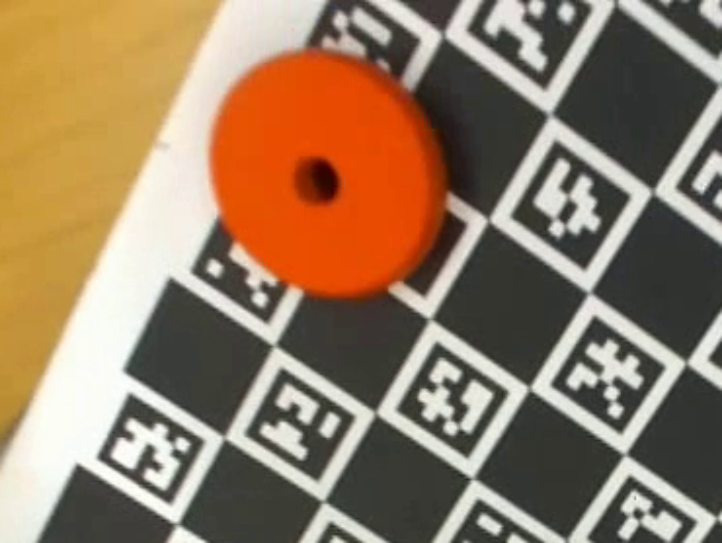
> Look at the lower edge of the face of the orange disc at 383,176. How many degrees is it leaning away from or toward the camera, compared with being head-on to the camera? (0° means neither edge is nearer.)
Away from the camera by 3 deg
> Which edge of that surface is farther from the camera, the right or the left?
The left edge
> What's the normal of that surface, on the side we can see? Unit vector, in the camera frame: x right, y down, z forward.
x=-0.33, y=0.11, z=-0.94
